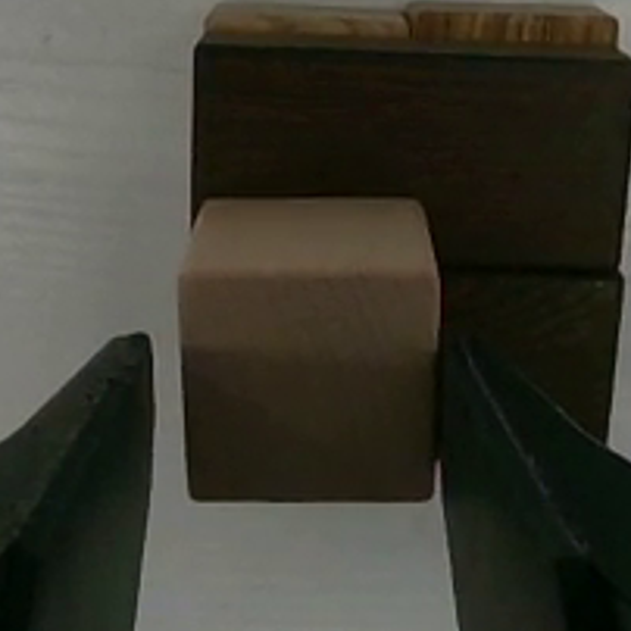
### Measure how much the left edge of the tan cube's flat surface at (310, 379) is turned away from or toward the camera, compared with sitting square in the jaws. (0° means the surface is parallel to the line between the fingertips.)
Toward by 3 deg.

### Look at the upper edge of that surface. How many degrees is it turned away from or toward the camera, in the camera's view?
Toward by 24 deg.

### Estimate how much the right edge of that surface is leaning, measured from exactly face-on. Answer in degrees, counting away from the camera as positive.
3

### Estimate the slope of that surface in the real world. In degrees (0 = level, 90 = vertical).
4 deg.

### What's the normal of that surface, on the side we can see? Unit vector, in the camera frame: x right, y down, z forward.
(0.06, 0.36, -0.93)

